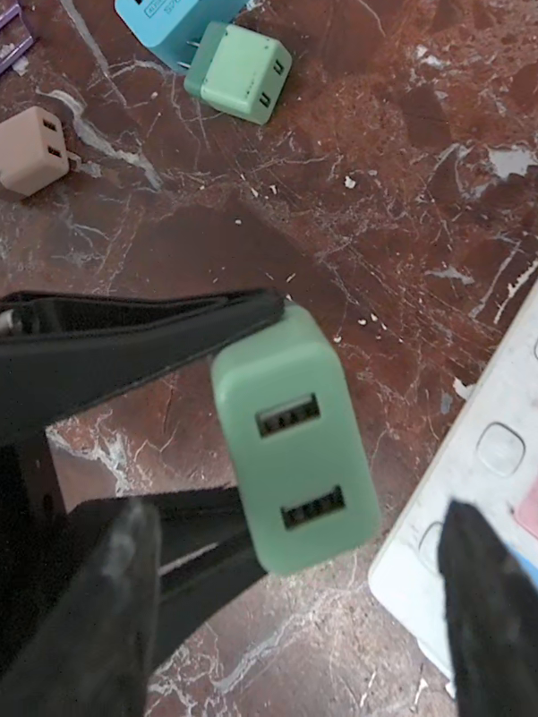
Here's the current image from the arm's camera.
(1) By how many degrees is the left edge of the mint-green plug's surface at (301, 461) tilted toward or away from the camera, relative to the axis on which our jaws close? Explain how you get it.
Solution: Normal (right, down, forward): x=0.07, y=0.27, z=-0.96
Line between the fingertips: x=1.00, y=0.00, z=-0.03
Result: 6° toward
